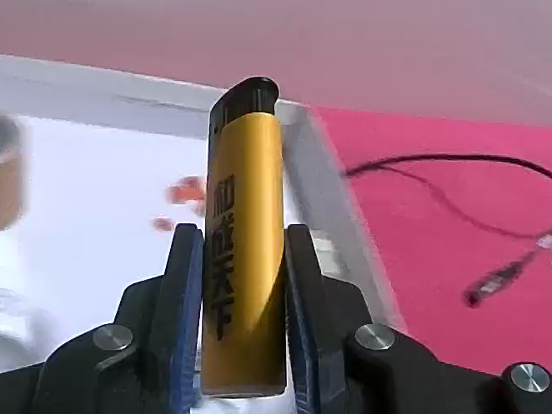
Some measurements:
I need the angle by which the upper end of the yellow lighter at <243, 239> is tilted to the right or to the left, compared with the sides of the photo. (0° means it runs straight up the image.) 0°
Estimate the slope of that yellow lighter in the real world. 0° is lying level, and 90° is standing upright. 22°
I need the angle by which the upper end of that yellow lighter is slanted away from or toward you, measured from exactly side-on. Away from me by 24°
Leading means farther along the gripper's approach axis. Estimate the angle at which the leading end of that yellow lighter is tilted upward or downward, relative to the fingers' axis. Upward by 40°
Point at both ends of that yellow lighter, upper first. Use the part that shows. <242, 77> and <244, 399>
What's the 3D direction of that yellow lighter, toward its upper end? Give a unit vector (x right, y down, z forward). x=-0.04, y=-0.91, z=0.42
